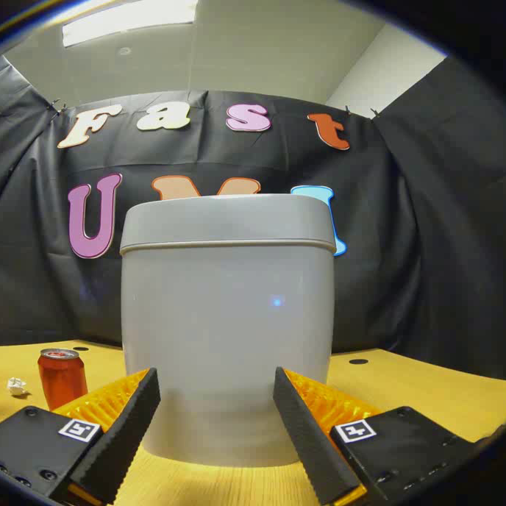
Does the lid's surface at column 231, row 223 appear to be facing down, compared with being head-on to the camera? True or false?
false
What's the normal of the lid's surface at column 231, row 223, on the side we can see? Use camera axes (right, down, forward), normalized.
(0.06, -0.20, -0.98)
